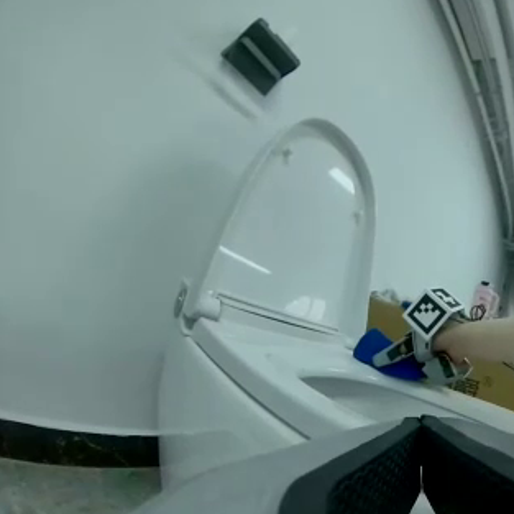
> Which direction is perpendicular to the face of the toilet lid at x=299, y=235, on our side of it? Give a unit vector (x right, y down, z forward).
[0.47, -0.11, -0.88]
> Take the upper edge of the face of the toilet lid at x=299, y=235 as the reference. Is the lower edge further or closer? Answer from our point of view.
Closer
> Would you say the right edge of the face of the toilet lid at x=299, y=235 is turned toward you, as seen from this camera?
Nope
